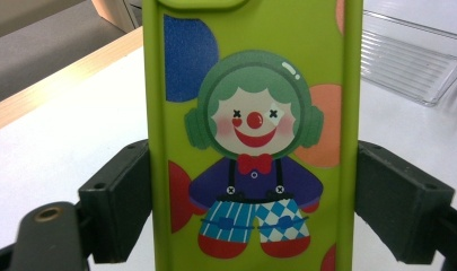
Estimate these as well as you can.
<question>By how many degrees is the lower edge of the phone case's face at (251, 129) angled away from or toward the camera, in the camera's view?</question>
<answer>Away by 5°.</answer>
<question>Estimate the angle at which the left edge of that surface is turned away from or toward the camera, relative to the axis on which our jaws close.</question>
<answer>0°.</answer>
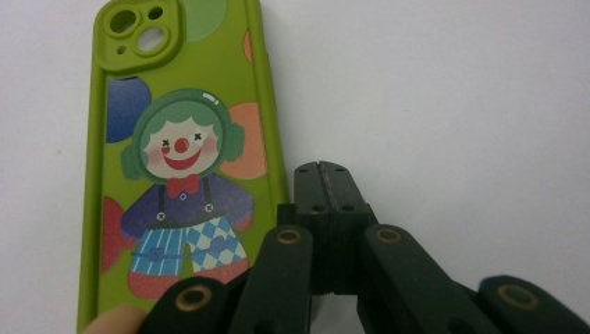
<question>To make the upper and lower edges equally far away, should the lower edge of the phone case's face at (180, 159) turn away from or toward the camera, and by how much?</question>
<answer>Turn it away from the camera by 19°.</answer>
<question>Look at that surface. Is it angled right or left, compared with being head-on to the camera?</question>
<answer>Left.</answer>
